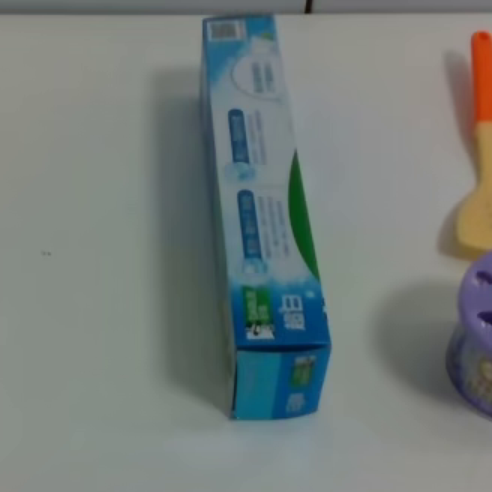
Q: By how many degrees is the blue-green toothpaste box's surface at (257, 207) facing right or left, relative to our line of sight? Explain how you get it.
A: Normal (right, down, forward): [0.05, -0.66, -0.75]
Result: right by 5 degrees
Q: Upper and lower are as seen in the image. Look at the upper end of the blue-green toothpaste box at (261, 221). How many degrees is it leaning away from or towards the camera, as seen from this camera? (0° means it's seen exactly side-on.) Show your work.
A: Ends: upper (234, 15); lower (287, 417)
Axis, lower to upper (right, down, forward): [-0.09, -0.76, 0.65]
Result: away by 44 degrees
